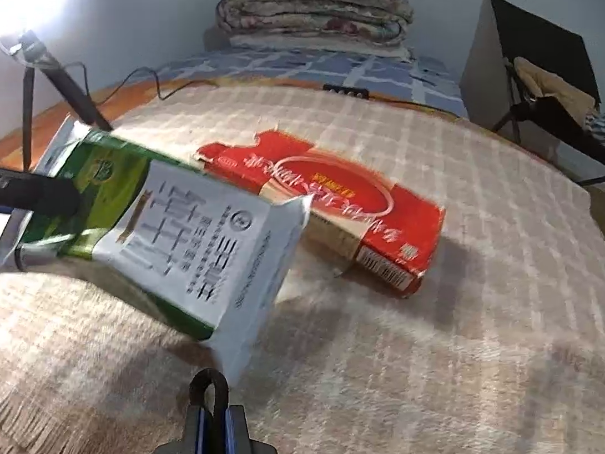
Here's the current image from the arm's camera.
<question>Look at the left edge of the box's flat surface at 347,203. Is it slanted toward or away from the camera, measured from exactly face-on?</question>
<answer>Toward.</answer>
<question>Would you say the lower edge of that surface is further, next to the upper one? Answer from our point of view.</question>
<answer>No.</answer>
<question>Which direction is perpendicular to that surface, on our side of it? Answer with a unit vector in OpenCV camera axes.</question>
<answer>x=0.27, y=-0.73, z=-0.63</answer>
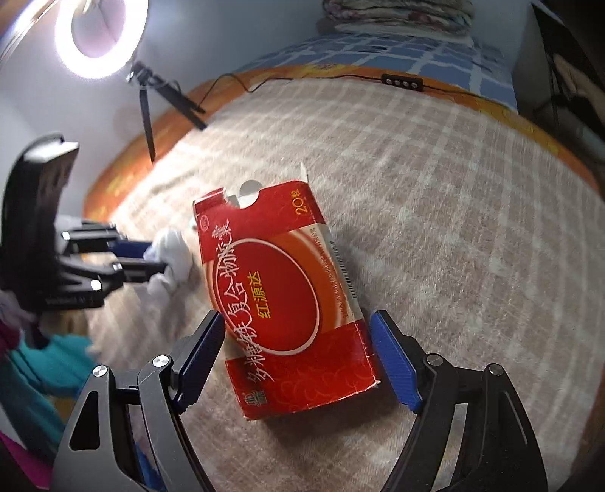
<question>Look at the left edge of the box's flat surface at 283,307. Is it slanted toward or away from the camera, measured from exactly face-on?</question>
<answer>Away.</answer>
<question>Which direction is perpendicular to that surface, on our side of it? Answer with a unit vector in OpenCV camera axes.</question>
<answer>x=-0.09, y=-0.37, z=-0.93</answer>
